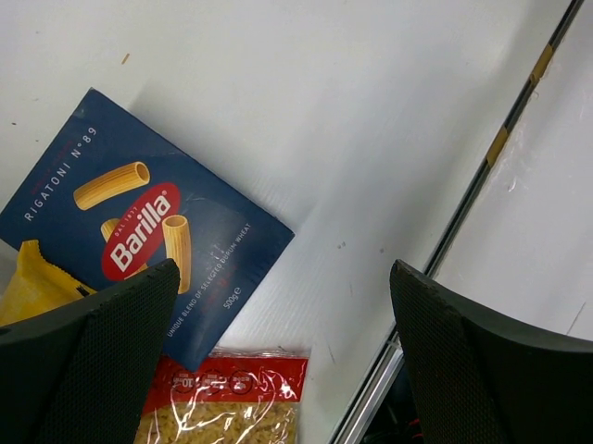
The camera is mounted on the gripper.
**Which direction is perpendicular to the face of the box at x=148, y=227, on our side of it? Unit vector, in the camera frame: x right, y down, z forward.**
x=0.02, y=-0.01, z=-1.00

